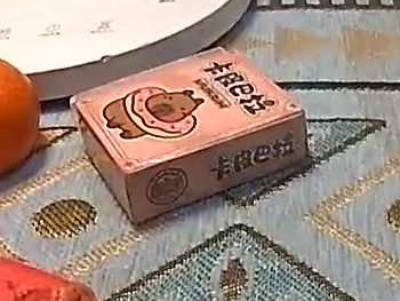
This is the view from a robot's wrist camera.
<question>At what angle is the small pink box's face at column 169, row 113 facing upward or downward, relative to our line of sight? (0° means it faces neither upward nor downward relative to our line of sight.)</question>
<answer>Up by 55 degrees</answer>
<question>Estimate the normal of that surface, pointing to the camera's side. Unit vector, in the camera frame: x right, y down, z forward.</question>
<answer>[-0.09, -0.79, -0.61]</answer>
